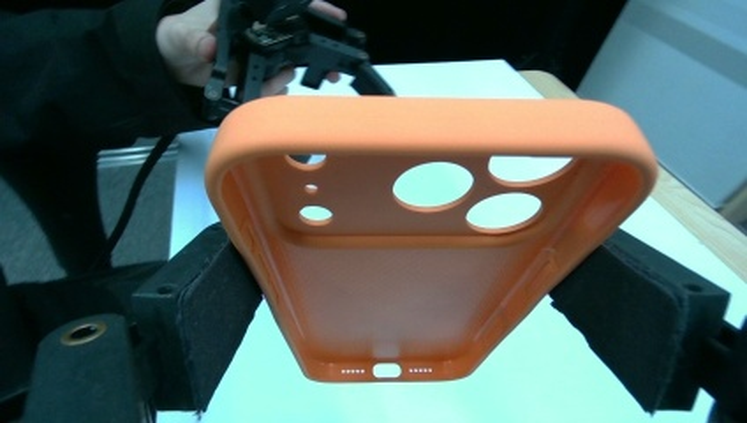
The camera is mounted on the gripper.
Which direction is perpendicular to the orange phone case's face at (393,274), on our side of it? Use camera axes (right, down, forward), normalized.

[0.01, 0.77, -0.63]

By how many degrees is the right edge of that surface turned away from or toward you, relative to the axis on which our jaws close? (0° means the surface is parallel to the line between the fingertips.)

away from me by 1°

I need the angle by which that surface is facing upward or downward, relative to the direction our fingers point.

downward by 33°

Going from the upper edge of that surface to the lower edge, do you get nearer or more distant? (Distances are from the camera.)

more distant

